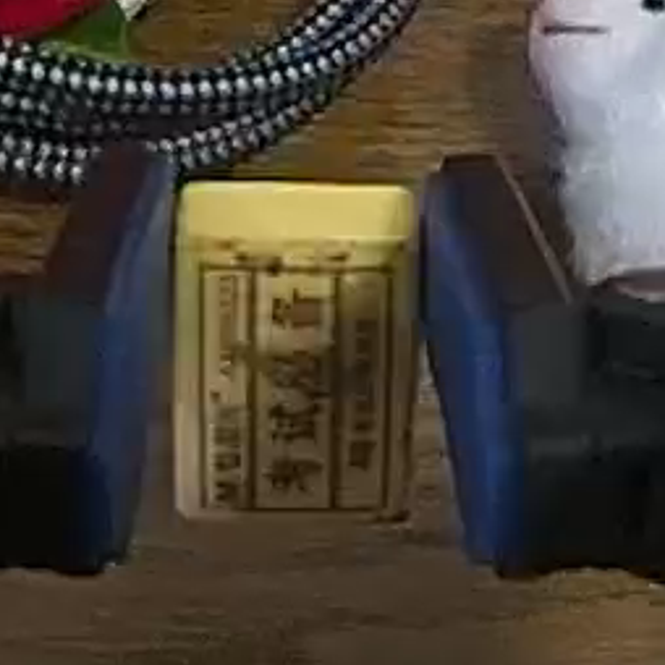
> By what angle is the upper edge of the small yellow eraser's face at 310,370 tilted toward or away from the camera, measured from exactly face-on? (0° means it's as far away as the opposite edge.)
toward the camera by 15°
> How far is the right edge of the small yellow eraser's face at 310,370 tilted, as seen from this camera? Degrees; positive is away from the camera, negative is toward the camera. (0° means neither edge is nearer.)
-3
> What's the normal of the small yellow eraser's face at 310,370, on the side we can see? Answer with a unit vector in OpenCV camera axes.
[-0.04, 0.25, -0.97]
